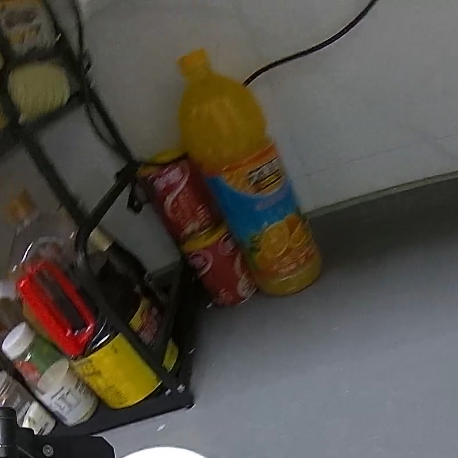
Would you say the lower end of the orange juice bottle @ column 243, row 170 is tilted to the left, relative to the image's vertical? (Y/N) N
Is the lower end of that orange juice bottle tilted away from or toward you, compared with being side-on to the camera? away from me
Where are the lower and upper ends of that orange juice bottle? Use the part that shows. column 296, row 292 and column 191, row 52
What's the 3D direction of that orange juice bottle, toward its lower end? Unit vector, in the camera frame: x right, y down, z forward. x=0.42, y=0.85, z=0.31
